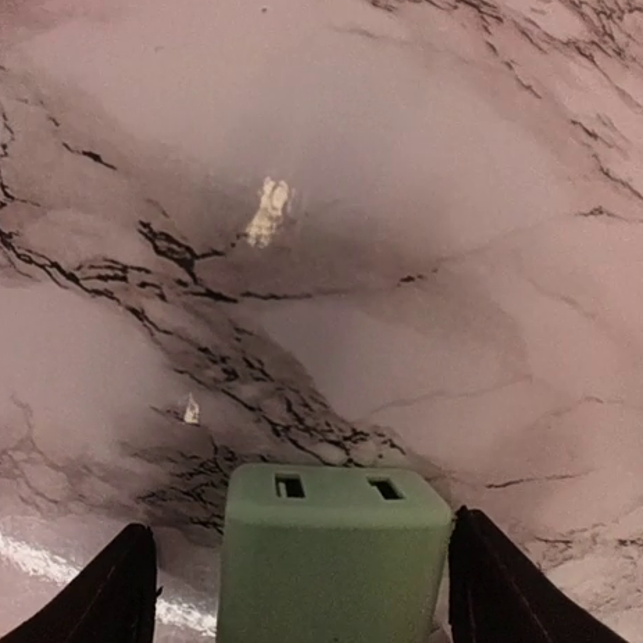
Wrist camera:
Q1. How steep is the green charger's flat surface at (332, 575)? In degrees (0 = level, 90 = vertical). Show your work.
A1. Normal (right, down, forward): (0.11, 0.00, -0.99)
Up: (0.13, 0.07, -0.99)
Result: 4°

